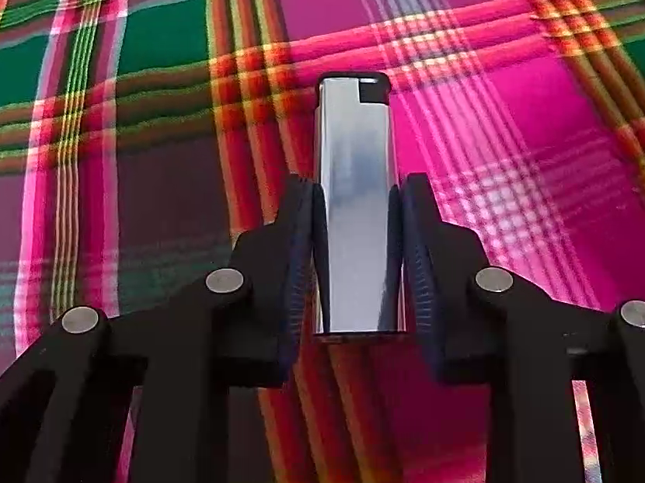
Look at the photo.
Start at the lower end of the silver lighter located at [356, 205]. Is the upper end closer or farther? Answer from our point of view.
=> farther
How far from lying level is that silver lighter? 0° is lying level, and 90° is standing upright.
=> 0 degrees
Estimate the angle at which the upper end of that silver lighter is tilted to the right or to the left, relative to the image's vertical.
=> to the left by 1 degree
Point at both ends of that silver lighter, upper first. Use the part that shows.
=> [353, 71] and [358, 338]
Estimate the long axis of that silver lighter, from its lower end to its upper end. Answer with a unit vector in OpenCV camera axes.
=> (0.02, -0.94, 0.34)
